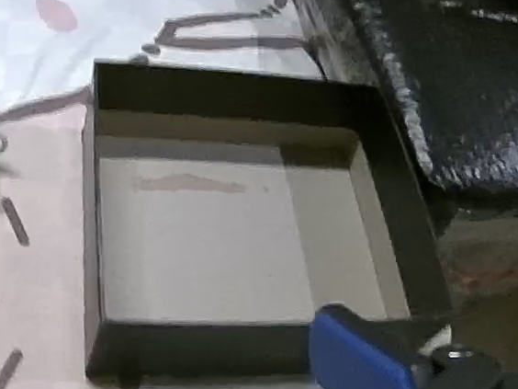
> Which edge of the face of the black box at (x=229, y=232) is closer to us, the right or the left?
the left edge
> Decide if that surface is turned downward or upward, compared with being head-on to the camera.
upward
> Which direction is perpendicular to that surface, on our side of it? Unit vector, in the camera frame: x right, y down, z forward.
[0.29, -0.55, -0.78]
